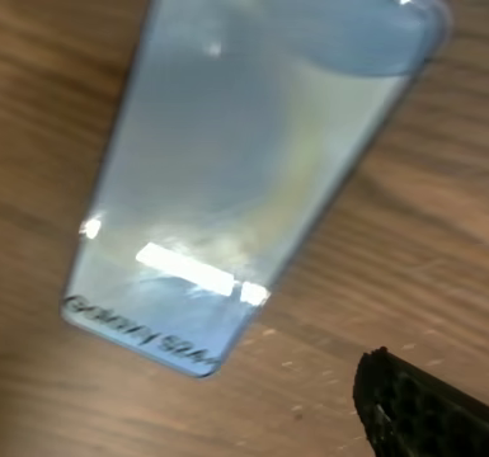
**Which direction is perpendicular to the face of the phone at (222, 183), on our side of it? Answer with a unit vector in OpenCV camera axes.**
[-0.01, 0.47, -0.88]

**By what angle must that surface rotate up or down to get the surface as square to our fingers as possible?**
turn it 3° up

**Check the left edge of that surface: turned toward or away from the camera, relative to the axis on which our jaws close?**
away from the camera

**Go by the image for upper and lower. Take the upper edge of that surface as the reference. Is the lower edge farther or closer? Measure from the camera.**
farther

